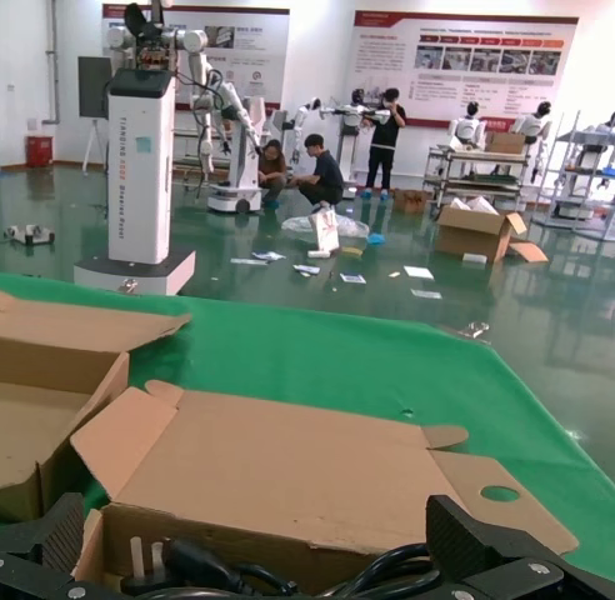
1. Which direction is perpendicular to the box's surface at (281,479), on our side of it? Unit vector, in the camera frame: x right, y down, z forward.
(0.14, -0.98, -0.13)
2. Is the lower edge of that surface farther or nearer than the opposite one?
nearer
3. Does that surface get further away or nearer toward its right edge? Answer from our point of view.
further away
